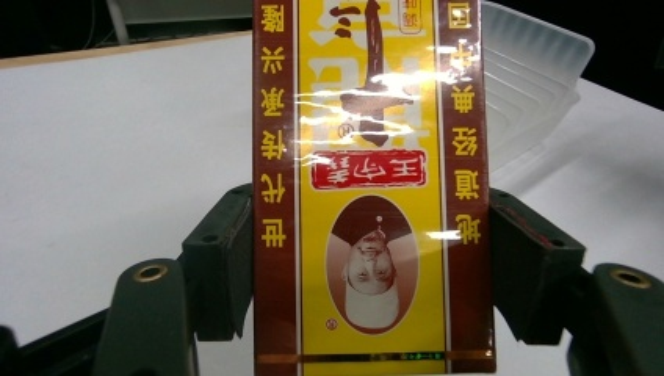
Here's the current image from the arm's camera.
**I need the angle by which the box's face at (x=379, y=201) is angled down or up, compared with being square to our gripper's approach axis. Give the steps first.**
Normal (right, down, forward): (0.01, -0.07, -1.00)
Fingers: (0.00, -0.30, 0.95)
Result: up by 22°

